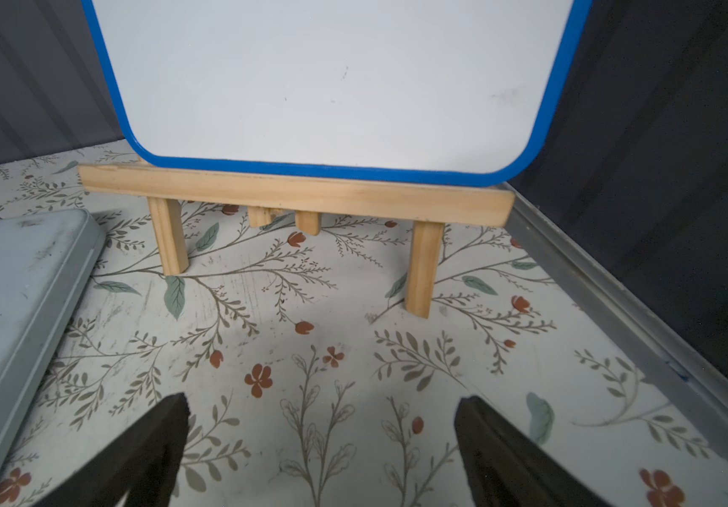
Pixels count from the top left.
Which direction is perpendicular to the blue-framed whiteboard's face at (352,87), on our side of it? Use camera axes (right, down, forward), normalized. (-0.09, 0.50, -0.86)
